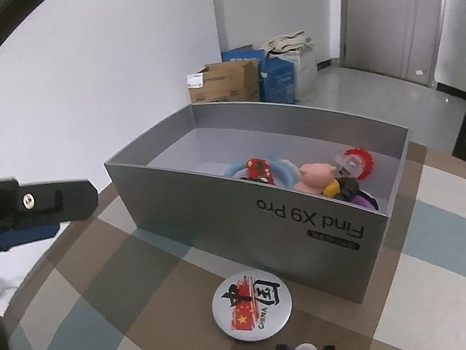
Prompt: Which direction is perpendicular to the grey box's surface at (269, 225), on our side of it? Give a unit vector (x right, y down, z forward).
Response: [-0.54, 0.53, -0.65]

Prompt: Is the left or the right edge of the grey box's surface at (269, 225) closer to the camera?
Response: right

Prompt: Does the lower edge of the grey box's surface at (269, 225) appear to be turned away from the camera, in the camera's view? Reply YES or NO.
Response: YES

